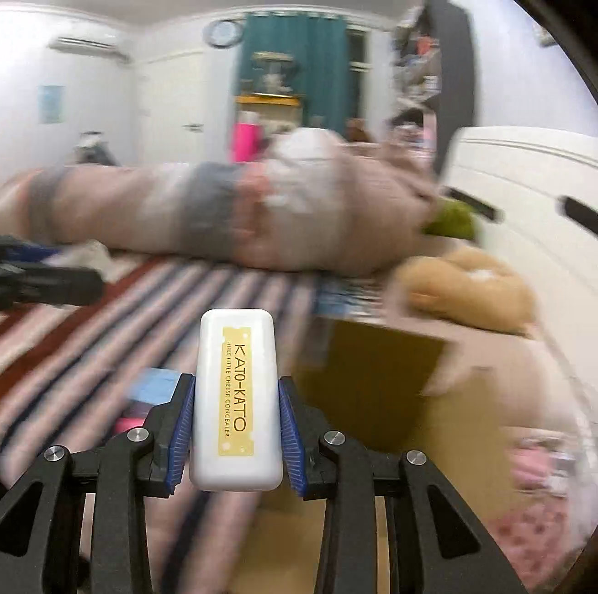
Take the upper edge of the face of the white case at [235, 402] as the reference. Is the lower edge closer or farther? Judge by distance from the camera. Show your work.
Normal (right, down, forward): (0.14, -0.69, -0.71)
Result: Closer
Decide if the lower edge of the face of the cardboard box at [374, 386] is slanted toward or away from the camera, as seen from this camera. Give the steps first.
Normal (right, down, forward): (-0.22, 0.46, -0.86)
Result: Away from the camera
